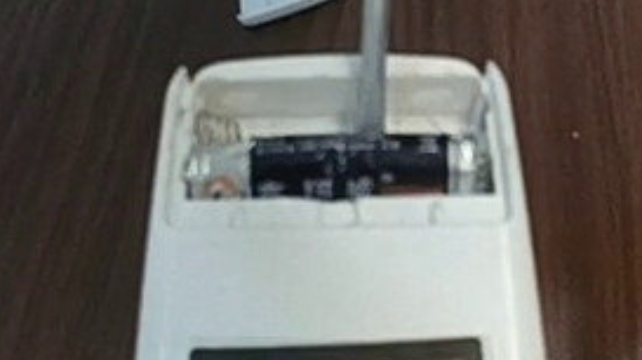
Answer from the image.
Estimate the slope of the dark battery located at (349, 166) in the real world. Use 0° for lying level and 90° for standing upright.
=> 16 deg
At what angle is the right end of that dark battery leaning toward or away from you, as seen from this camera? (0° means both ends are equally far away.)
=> 0 deg
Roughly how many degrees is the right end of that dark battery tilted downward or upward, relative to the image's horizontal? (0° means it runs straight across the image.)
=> 3 deg upward
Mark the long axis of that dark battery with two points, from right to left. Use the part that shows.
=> (449, 162) and (249, 171)
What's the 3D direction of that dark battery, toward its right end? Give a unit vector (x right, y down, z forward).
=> [1.00, -0.04, -0.04]
